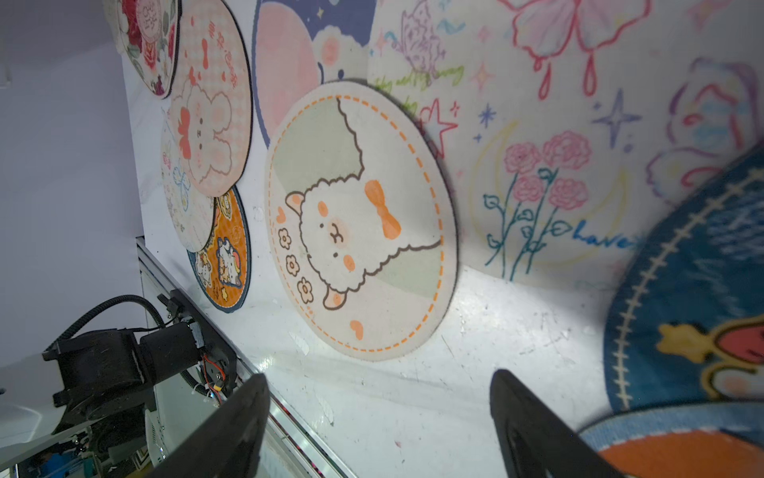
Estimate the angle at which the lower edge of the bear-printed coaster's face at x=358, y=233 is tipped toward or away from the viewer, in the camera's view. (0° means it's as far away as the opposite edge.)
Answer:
away from the viewer by 13 degrees
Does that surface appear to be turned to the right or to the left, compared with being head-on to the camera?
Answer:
to the left
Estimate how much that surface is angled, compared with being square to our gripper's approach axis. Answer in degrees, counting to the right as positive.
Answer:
-37
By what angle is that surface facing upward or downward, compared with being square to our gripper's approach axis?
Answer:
upward by 14 degrees
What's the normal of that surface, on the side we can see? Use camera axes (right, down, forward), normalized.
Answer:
(-0.58, 0.19, -0.79)
